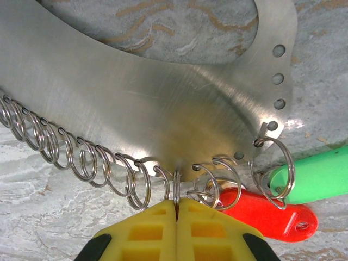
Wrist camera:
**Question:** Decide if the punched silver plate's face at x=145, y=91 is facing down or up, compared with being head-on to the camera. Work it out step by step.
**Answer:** Normal (right, down, forward): x=-0.19, y=0.40, z=-0.90
Result: Down.

